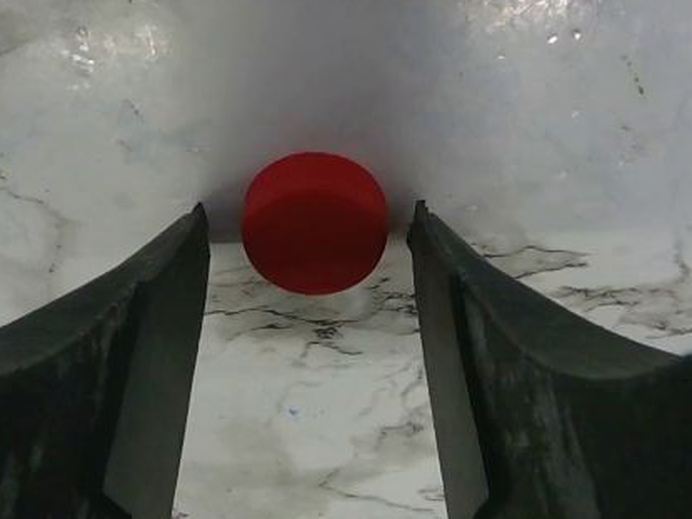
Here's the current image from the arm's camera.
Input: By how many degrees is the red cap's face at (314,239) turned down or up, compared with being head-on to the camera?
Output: 33 degrees down.
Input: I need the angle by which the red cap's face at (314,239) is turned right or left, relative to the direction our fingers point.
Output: 0 degrees.
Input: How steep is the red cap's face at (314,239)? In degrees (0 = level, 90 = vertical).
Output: 5 degrees.
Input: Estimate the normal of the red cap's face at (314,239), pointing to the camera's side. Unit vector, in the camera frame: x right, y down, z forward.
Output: [0.02, 0.58, -0.82]
